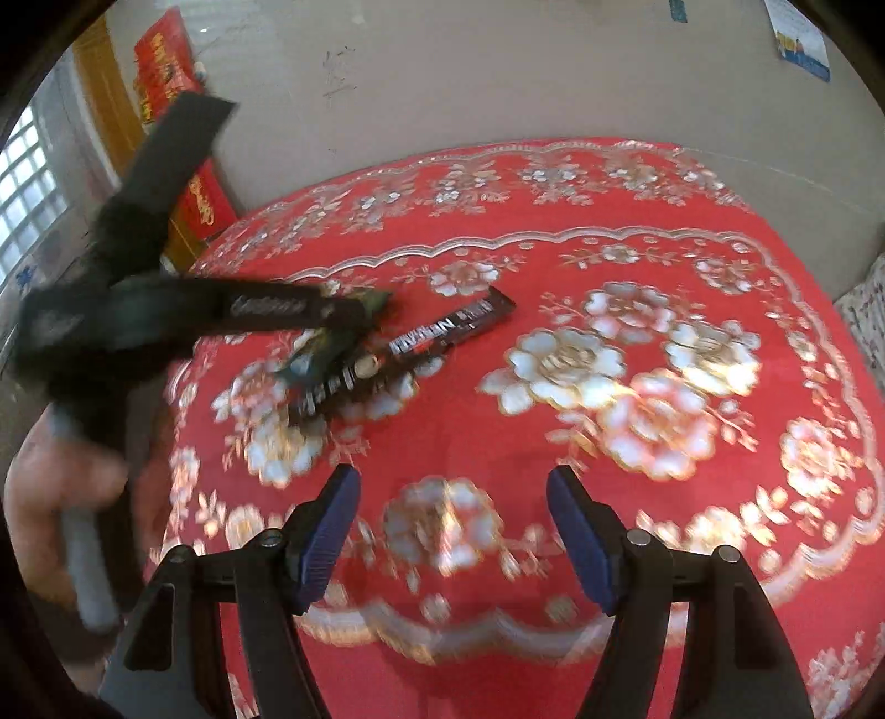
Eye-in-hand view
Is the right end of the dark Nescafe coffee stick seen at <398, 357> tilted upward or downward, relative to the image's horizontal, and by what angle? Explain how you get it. Ends: right <512, 298>; left <287, 419>
Result: upward by 28°
